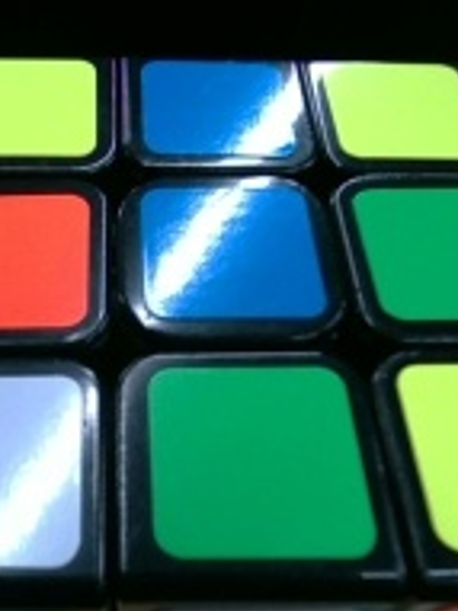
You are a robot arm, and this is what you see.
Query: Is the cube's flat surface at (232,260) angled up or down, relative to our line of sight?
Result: up
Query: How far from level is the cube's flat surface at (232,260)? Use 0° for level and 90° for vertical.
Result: 27 degrees
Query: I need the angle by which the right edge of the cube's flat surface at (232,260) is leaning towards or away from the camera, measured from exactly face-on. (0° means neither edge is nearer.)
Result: 6 degrees away
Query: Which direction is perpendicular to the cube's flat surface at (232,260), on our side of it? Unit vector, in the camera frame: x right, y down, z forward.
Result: [0.09, -0.55, -0.83]
